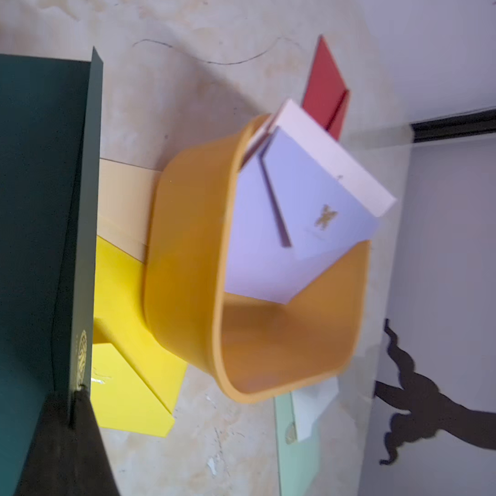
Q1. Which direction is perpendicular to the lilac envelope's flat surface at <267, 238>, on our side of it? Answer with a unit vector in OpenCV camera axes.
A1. [0.62, 0.68, -0.40]

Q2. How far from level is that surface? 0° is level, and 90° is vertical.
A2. 39 degrees.

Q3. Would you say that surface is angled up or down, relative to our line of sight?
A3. Down.

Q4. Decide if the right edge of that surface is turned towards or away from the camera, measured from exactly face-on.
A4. Away from the camera.

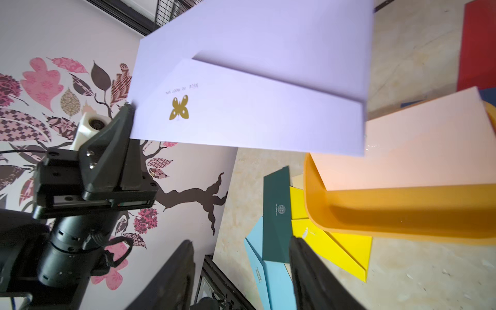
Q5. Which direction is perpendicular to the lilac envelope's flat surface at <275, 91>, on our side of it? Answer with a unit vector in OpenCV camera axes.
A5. [-0.54, -0.15, -0.83]

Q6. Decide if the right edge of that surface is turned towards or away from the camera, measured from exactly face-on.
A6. Towards the camera.

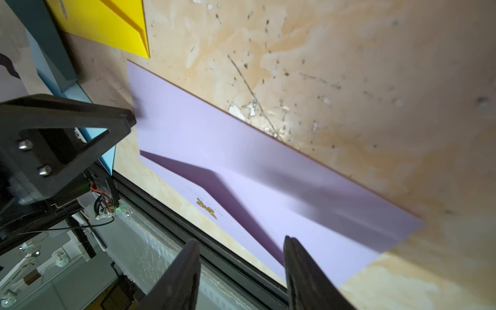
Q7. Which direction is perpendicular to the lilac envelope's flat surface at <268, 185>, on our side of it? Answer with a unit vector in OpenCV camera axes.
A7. [-0.50, 0.41, -0.76]

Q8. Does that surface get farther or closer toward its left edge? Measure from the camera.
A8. Farther.

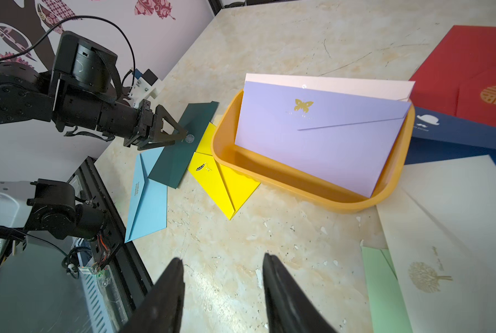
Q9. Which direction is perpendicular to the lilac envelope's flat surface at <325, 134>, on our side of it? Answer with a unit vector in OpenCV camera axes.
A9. [-0.55, 0.19, -0.81]

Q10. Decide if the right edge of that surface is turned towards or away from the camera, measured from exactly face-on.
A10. Towards the camera.

